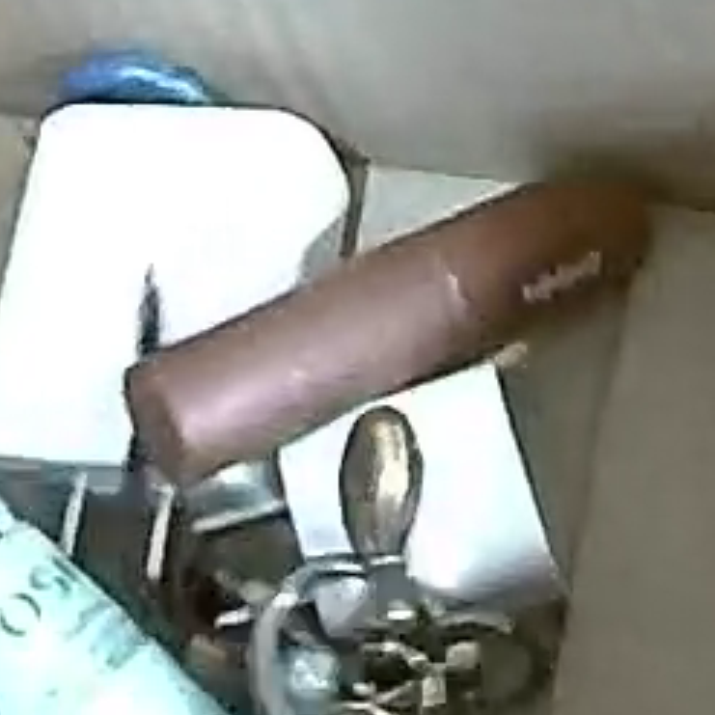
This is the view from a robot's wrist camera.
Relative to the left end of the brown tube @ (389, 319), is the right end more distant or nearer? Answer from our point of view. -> more distant
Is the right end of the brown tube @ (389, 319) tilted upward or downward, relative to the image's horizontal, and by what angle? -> 26° upward
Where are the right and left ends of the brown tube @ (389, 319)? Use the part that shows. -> (647, 193) and (132, 444)
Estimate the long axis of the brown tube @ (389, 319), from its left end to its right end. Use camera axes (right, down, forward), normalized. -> x=0.83, y=-0.41, z=0.38
